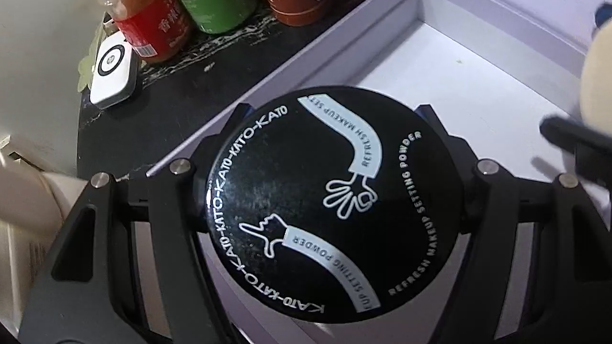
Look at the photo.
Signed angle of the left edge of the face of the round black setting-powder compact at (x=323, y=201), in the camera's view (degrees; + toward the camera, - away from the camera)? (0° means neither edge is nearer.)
-3
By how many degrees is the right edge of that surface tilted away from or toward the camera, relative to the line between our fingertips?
2 degrees toward the camera
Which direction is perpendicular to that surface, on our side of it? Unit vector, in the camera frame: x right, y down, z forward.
(-0.11, -0.22, -0.97)
